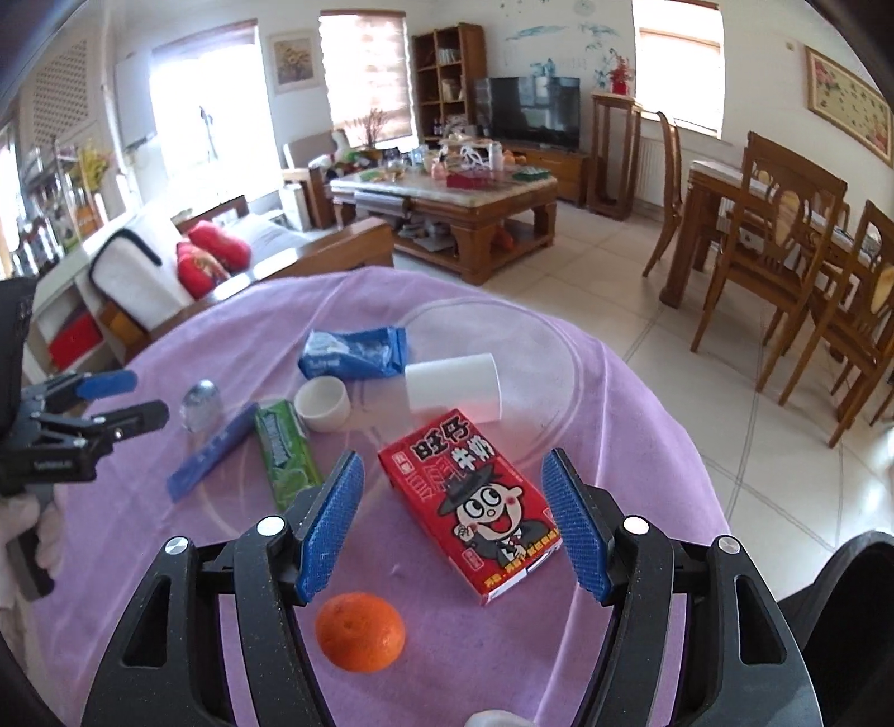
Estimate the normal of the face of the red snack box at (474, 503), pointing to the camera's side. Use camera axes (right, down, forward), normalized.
(-0.12, -0.73, -0.67)
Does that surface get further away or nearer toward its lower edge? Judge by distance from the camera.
Nearer
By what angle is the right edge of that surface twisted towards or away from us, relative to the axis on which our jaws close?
Towards by 7 degrees
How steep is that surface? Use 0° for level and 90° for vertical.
1 degree
